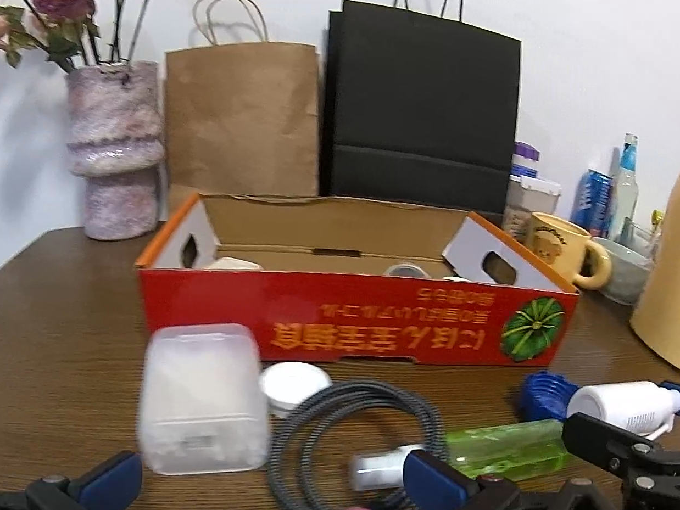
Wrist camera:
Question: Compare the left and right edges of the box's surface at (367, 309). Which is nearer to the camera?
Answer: The left edge

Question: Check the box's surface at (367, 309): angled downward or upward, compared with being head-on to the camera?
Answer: Downward

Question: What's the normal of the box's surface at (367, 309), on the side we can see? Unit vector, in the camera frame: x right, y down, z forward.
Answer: [0.14, 0.40, -0.91]

